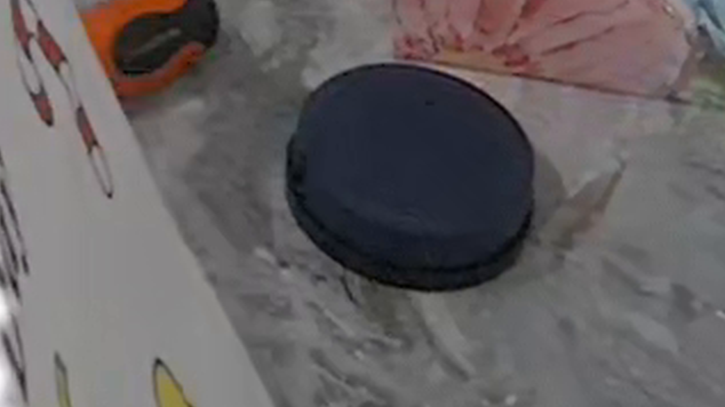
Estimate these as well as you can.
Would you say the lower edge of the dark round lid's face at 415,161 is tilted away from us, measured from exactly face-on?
no
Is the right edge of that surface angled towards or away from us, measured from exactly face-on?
away
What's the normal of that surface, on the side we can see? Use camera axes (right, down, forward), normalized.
x=0.13, y=-0.67, z=-0.73
